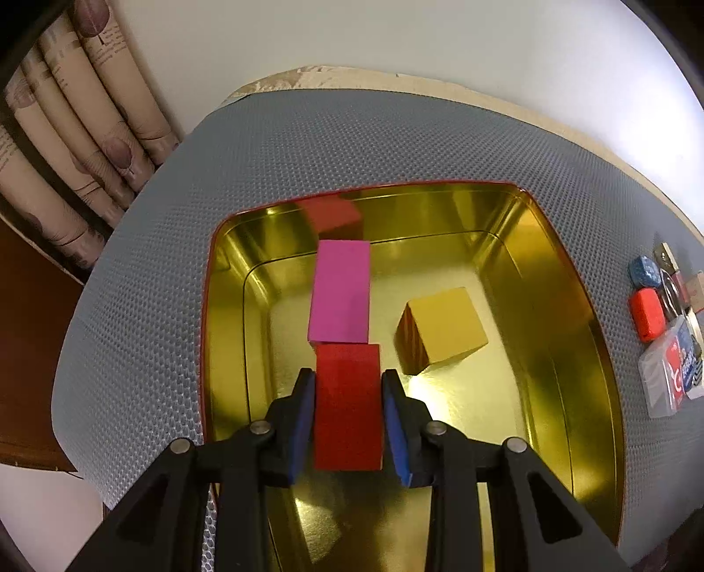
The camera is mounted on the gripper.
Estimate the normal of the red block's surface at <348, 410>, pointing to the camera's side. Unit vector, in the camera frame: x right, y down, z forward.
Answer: x=-0.05, y=-0.44, z=-0.90
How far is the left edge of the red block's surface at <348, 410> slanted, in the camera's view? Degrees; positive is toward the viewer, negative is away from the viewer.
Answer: -4
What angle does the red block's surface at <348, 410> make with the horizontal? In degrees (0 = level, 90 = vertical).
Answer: 1°
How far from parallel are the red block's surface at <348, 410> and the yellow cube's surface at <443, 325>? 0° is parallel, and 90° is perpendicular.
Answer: 3°
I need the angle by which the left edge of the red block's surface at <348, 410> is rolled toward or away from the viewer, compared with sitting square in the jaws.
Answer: 5° away from the viewer
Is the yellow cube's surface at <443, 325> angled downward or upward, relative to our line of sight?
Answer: upward
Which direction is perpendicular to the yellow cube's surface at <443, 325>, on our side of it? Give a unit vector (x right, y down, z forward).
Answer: x=-0.09, y=-0.46, z=-0.88
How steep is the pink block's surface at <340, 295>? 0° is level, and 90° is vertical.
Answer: 1°
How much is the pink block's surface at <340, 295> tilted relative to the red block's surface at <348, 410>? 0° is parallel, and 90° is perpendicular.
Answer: 1°
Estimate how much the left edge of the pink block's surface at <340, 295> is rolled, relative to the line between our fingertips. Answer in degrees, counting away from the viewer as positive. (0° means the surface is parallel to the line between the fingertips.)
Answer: 4
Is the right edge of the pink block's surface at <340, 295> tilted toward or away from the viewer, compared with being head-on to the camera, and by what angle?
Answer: 5° toward the viewer
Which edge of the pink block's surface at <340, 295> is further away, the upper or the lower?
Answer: the upper edge
